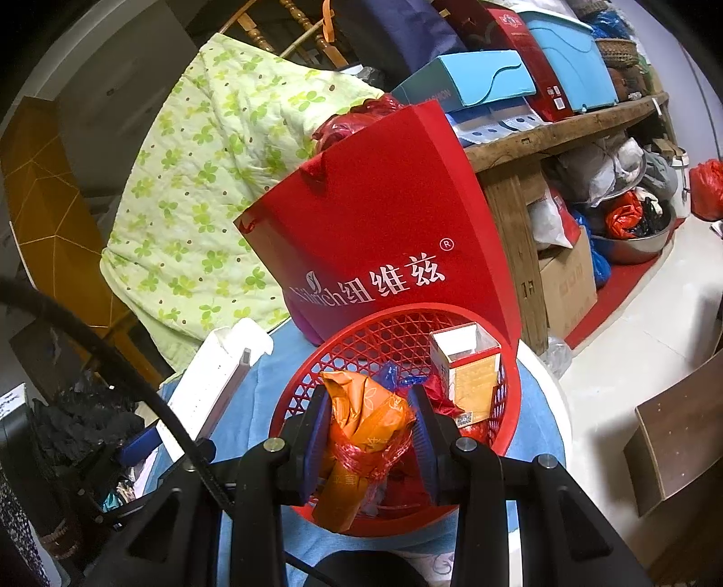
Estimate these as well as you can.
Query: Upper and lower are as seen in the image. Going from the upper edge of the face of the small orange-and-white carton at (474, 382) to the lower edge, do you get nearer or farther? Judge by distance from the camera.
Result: Farther.
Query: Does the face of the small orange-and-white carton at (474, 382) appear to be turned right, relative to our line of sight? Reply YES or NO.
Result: YES
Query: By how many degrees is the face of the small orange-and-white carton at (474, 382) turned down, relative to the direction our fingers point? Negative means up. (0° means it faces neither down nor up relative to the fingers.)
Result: 6
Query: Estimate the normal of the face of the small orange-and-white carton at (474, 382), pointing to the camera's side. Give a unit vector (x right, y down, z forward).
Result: x=0.18, y=0.27, z=-0.95
